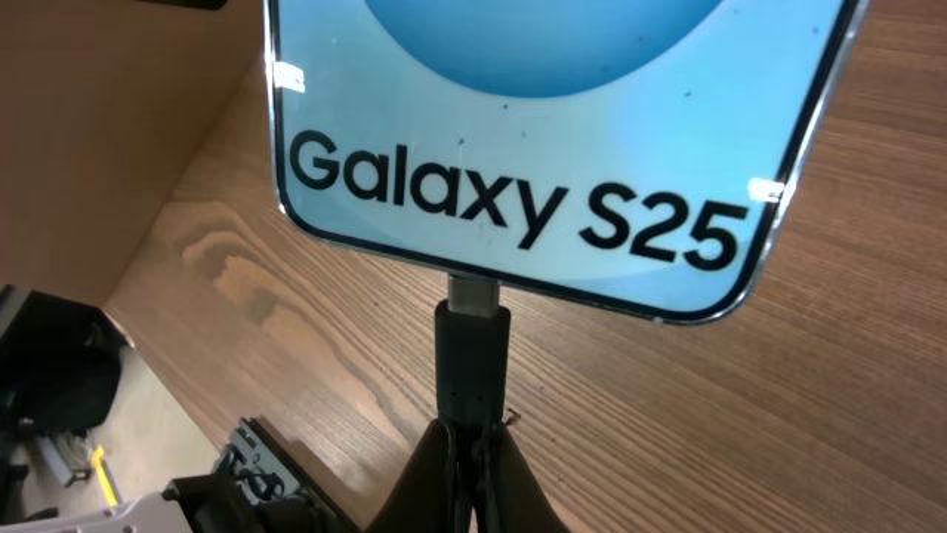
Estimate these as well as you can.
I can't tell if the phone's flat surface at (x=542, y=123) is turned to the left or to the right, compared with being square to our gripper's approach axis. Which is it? left
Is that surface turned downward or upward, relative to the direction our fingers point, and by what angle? up by 3°
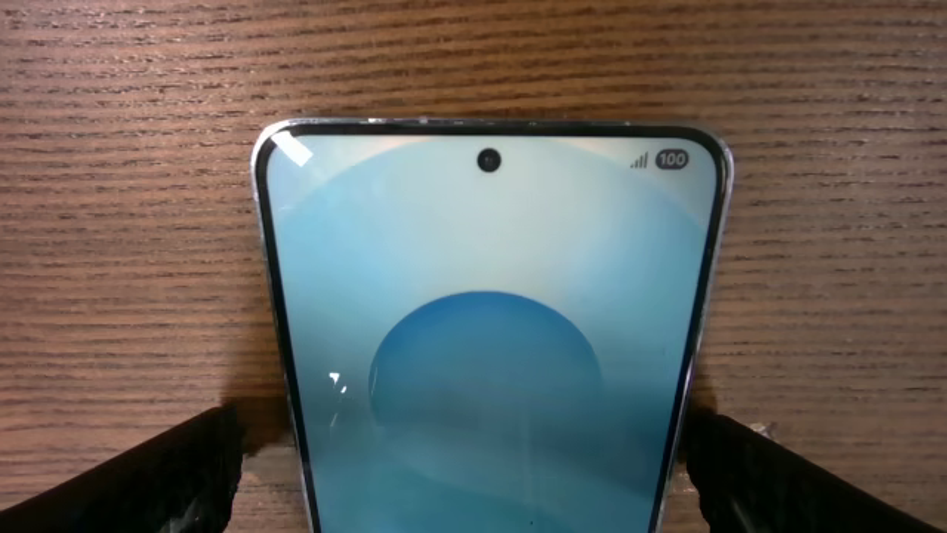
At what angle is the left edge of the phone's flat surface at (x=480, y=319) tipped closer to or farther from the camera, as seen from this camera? closer by 1°
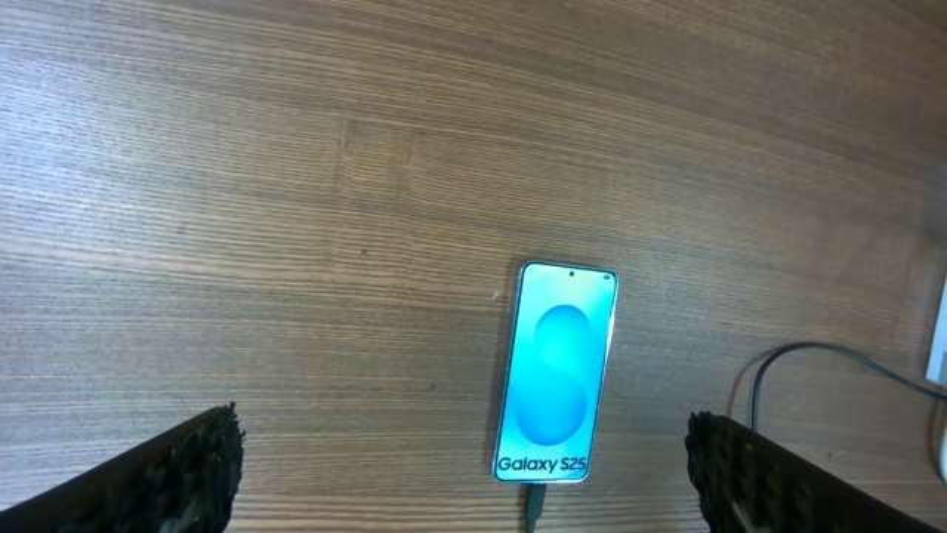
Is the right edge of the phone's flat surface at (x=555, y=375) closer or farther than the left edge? farther
